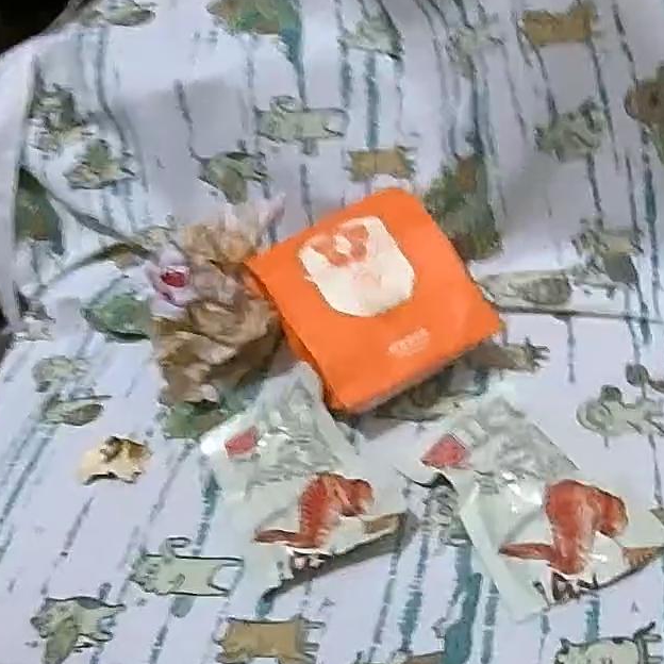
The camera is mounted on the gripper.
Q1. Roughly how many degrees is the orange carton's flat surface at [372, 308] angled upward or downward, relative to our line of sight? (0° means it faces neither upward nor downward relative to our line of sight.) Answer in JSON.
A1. {"direction": "up", "degrees": 25}

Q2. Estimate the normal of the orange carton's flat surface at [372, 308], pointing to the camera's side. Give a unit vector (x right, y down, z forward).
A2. [0.06, -0.38, -0.92]

